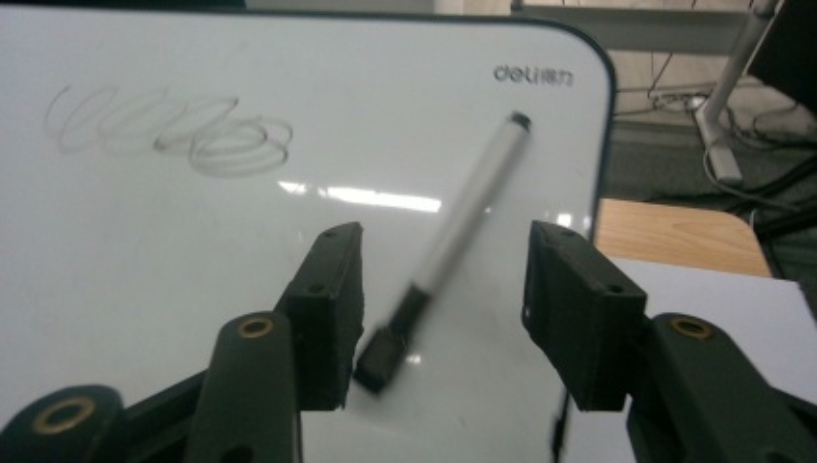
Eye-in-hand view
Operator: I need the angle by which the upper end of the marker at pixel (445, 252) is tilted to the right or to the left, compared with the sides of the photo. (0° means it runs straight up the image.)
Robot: right by 30 degrees
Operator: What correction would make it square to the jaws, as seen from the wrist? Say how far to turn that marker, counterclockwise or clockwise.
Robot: turn it CCW by 31 degrees
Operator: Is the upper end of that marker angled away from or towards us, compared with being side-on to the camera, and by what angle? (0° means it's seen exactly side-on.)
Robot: 0 degrees
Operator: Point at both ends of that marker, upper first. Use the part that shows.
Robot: (523, 115) and (366, 389)
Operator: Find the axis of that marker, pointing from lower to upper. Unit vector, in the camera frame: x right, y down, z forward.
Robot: x=0.50, y=-0.87, z=-0.01
